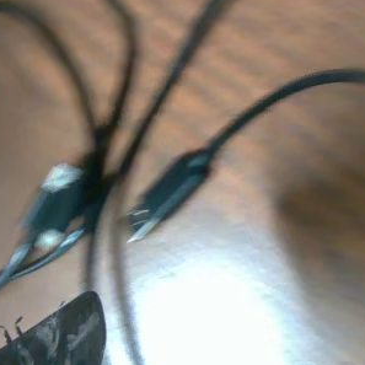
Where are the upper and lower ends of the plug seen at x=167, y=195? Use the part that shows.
x=208, y=153 and x=125, y=238
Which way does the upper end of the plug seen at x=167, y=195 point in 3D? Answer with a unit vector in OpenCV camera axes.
x=0.68, y=-0.70, z=-0.24
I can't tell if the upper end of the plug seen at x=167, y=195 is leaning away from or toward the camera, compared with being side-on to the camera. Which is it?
toward
